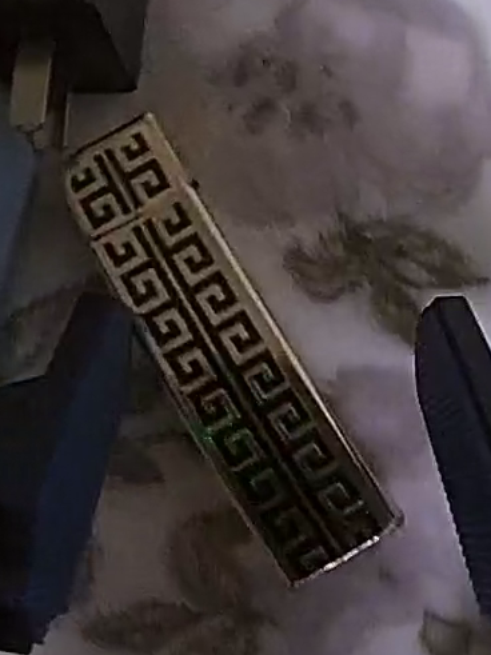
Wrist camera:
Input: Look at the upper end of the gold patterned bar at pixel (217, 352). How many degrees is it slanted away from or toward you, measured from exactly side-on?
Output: Away from me by 7°
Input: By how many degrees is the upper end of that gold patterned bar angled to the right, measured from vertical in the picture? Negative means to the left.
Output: -30
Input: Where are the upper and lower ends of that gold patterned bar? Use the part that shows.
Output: (99, 138) and (344, 560)
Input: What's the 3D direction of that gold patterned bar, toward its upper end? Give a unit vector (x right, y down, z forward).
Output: x=-0.50, y=-0.86, z=0.13
